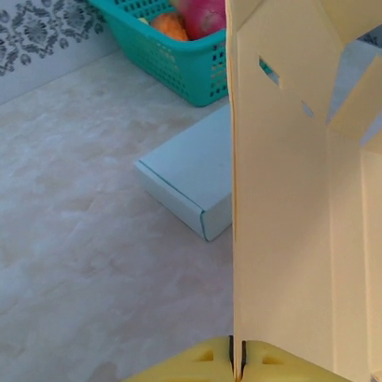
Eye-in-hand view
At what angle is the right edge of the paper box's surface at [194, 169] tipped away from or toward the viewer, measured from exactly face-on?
toward by 11°

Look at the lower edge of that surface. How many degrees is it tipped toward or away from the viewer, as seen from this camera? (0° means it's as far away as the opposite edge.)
toward by 46°

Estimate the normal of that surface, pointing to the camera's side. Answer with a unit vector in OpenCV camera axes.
(-0.14, -0.67, -0.73)

